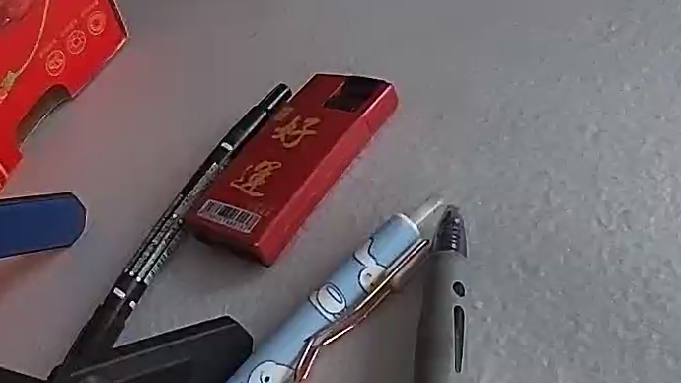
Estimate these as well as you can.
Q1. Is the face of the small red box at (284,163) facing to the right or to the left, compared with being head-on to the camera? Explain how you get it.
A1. Normal (right, down, forward): [-0.32, -0.68, -0.66]
Result: left

